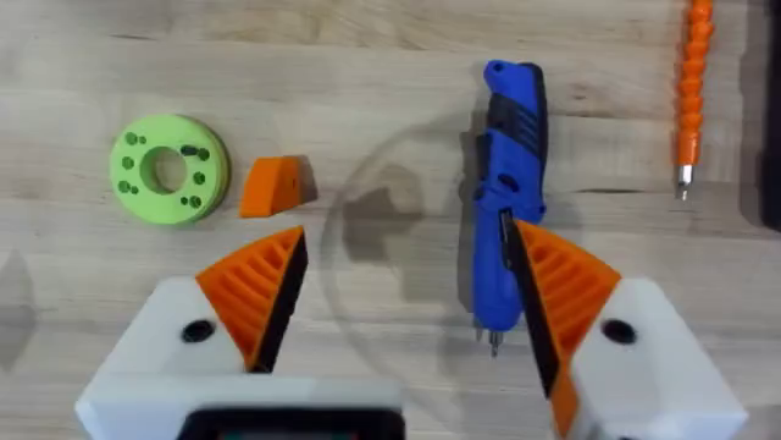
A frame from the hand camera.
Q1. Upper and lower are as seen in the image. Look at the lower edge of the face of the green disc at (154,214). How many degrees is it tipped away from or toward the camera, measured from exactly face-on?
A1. 7° away

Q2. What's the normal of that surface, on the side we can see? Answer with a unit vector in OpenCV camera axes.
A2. [-0.02, 0.12, -0.99]

